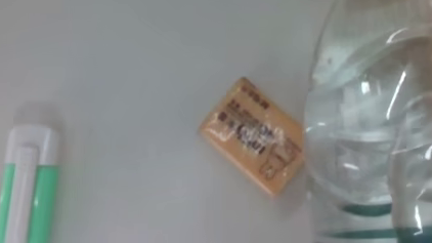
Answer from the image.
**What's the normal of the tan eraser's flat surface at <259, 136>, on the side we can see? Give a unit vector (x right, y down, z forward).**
(-0.06, 0.05, -1.00)

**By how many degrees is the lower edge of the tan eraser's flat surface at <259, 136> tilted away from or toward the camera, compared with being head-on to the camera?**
away by 5°

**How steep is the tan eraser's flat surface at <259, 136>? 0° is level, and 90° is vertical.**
8°

